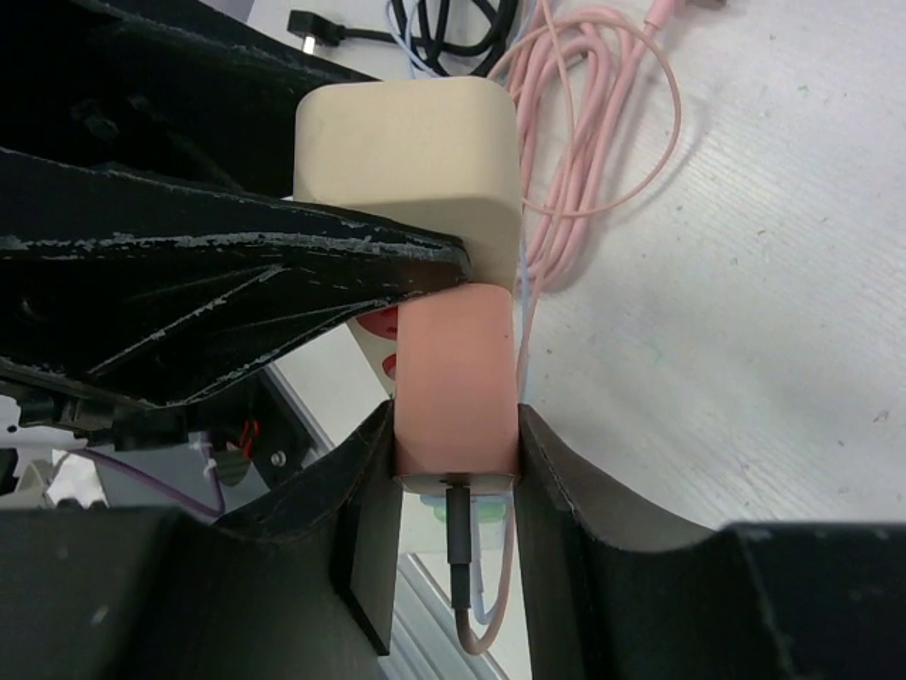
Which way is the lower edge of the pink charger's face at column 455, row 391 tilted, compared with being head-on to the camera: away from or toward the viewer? toward
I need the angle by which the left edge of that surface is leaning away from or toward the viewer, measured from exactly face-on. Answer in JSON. {"direction": "away", "degrees": 1}
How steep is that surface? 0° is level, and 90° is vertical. 38 degrees
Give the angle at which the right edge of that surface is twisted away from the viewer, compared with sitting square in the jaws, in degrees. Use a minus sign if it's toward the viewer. 0
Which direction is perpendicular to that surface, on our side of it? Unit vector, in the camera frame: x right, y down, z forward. [-0.02, -0.25, -0.97]
